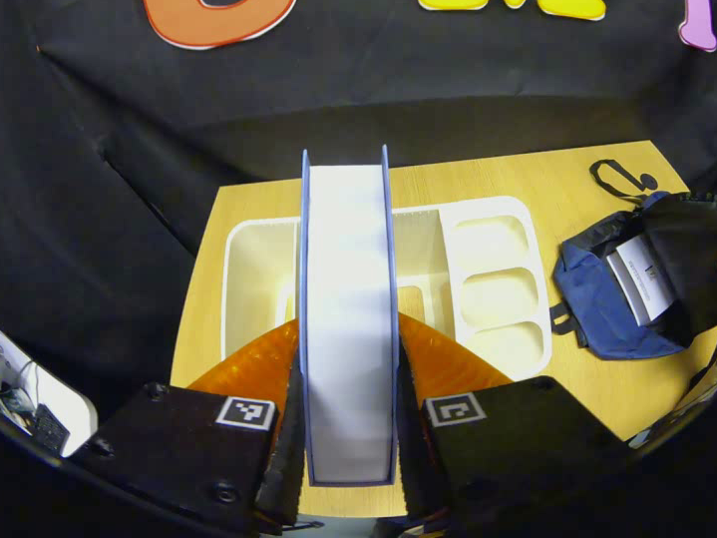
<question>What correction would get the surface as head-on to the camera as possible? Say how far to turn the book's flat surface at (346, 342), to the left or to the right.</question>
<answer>0 degrees</answer>
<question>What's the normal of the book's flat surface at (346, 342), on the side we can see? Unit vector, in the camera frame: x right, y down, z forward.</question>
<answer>(0.03, -0.25, -0.97)</answer>
